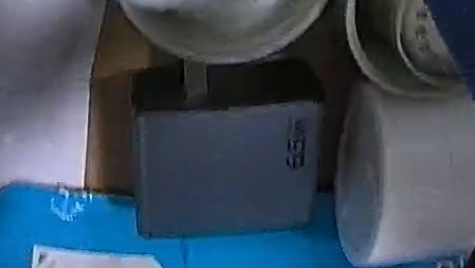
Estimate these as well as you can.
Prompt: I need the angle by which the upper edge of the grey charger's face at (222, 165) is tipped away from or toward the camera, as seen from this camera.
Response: Toward the camera by 34 deg.

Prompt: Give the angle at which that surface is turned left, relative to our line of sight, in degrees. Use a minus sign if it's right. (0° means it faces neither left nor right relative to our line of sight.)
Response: -7

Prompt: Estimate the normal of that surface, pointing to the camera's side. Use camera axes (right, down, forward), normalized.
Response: x=0.12, y=0.52, z=-0.85

